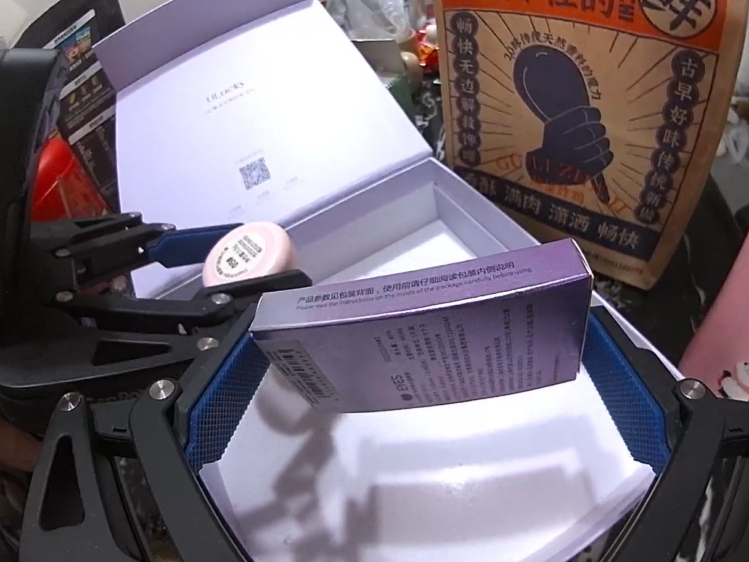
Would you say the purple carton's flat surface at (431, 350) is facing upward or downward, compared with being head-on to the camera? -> downward
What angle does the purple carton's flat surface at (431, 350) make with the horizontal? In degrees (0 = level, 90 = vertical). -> 81°
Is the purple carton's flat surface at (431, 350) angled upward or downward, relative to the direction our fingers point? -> downward
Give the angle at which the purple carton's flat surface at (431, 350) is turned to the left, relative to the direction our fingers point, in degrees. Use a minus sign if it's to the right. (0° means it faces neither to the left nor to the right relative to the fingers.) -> -2
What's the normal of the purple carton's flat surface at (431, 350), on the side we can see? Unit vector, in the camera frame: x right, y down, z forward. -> x=-0.08, y=0.70, z=-0.71
